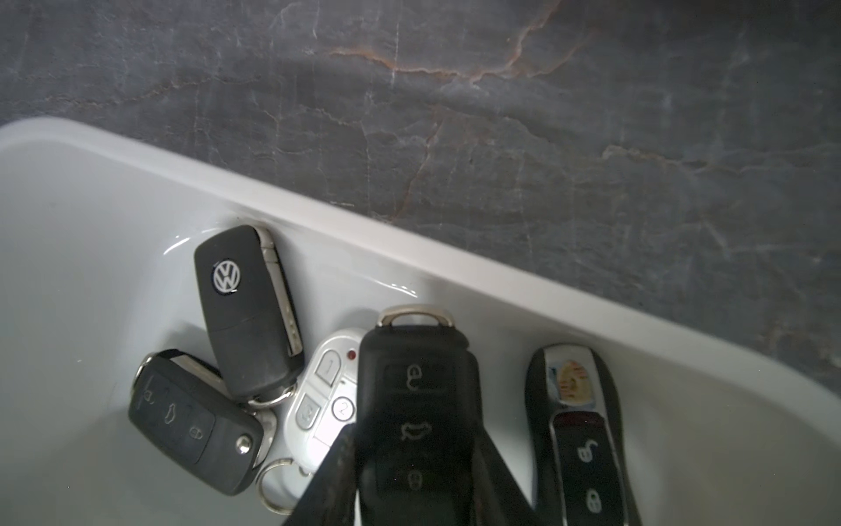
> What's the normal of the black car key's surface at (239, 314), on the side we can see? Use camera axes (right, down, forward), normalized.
(-0.12, -0.02, -0.99)
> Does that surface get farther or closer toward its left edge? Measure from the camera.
farther
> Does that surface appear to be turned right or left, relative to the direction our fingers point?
left
